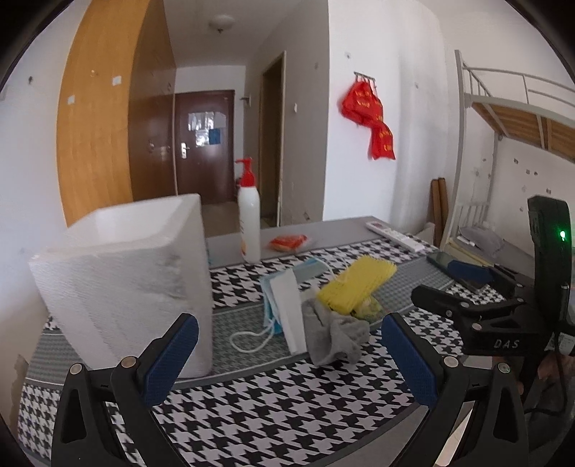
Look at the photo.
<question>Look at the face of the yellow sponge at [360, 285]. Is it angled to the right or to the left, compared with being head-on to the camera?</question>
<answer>left</answer>
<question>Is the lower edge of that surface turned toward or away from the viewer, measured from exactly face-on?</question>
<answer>toward</answer>
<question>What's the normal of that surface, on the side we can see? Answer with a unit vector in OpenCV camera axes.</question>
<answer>(-0.31, -0.88, -0.37)</answer>
